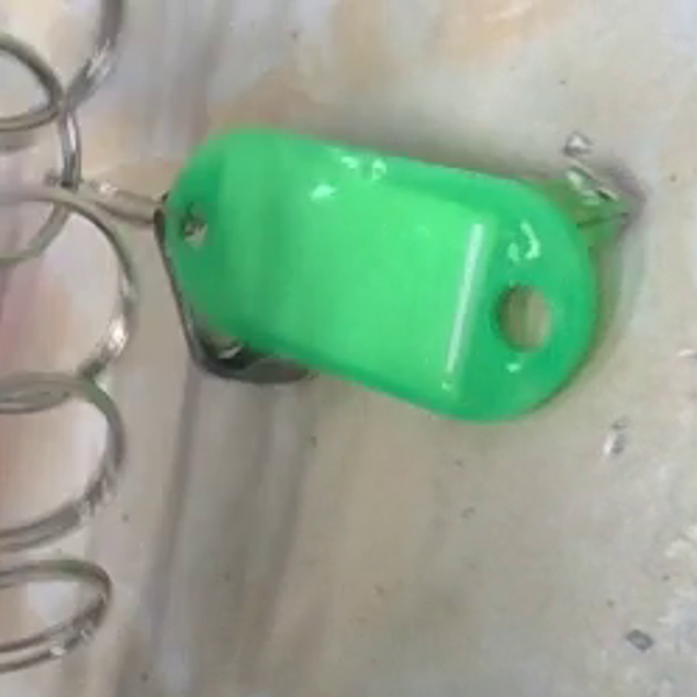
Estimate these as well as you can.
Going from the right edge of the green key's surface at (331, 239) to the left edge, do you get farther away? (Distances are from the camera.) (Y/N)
Y
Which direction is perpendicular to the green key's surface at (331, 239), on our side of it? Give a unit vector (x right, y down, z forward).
[-0.73, -0.01, -0.68]
